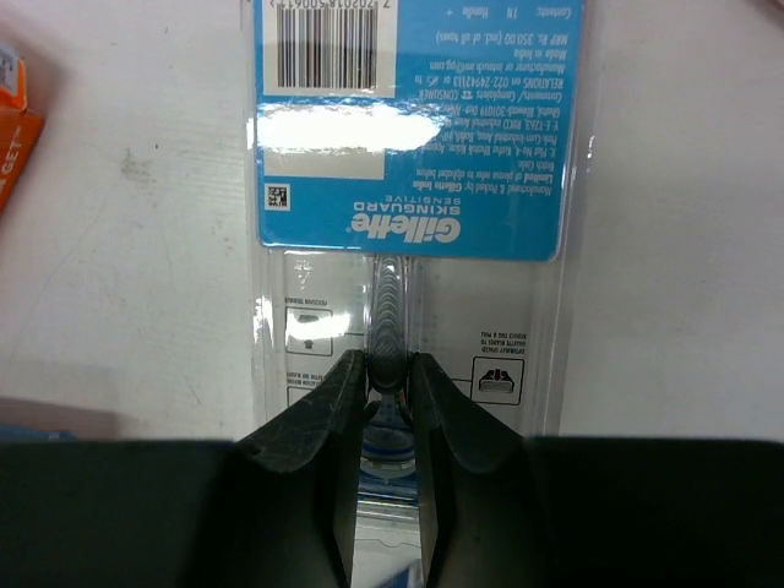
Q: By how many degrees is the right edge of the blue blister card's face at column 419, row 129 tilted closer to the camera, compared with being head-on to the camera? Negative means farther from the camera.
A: 3
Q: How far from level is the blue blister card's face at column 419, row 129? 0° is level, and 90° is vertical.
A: 3°
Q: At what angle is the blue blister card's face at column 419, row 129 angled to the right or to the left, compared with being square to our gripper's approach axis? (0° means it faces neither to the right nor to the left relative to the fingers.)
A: left by 8°
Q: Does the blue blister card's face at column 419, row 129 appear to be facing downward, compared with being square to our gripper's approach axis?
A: nope
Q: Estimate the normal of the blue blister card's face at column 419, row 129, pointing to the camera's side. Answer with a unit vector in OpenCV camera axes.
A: x=-0.10, y=0.22, z=-0.97
